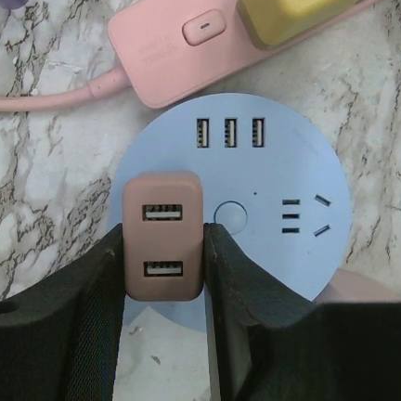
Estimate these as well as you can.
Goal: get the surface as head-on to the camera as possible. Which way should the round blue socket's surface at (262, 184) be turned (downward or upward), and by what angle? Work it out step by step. Normal (right, down, forward): (0.07, 0.12, -0.99)
Result: Turn it up by 5°.
